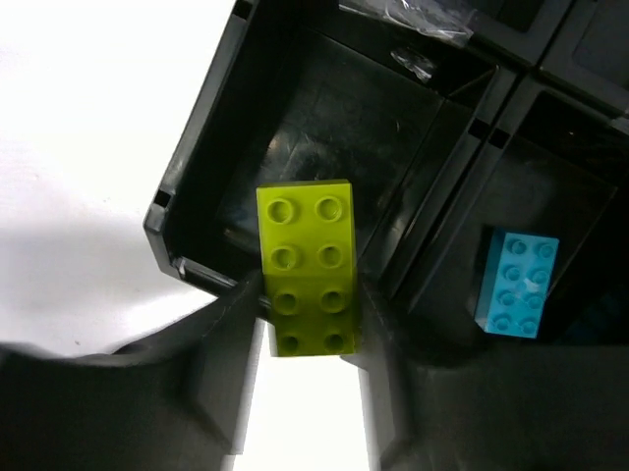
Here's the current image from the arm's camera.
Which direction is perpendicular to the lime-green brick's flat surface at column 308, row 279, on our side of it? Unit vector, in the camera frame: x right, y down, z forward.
(0.04, 0.22, -0.98)

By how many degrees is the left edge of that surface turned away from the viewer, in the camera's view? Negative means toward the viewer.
-1

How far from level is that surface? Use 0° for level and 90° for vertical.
7 degrees

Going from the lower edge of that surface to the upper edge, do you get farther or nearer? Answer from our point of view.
nearer

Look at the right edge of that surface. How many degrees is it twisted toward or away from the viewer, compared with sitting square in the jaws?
4 degrees away

